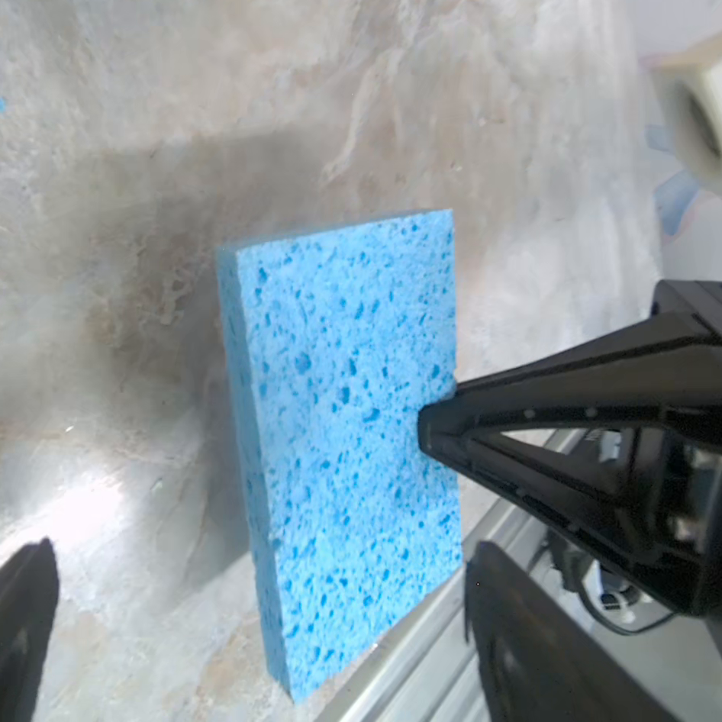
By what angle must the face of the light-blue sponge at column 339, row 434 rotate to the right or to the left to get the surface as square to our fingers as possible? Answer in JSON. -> {"turn": "left", "degrees": 33}
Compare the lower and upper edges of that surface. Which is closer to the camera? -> upper
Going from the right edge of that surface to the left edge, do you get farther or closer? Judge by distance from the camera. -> closer
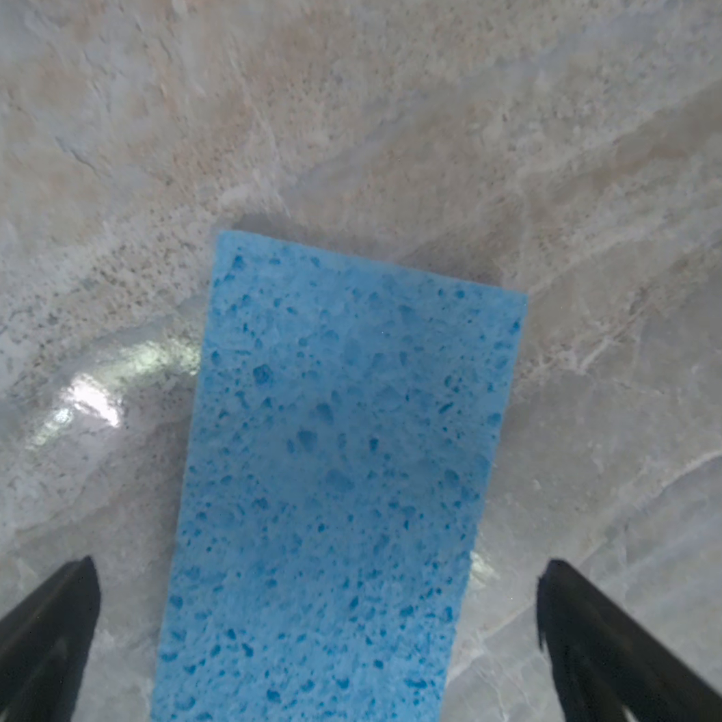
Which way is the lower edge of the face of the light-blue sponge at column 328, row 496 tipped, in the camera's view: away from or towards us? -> away
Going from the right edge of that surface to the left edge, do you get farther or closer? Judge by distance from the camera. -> closer
